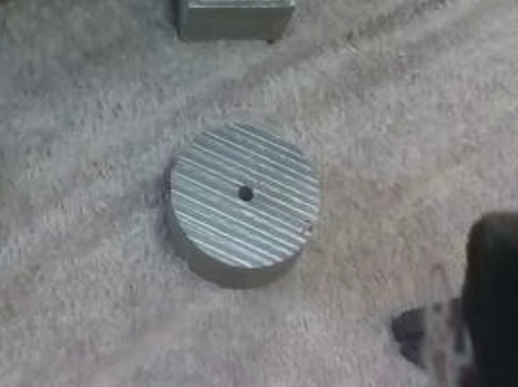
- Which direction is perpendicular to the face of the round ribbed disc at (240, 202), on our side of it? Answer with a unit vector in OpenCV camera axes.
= [0.12, -0.30, -0.95]
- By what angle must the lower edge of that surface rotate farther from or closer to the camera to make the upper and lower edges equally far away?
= Turn it farther from the camera by 17°
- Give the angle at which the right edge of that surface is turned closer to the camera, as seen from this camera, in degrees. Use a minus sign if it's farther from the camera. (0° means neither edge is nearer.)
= -6
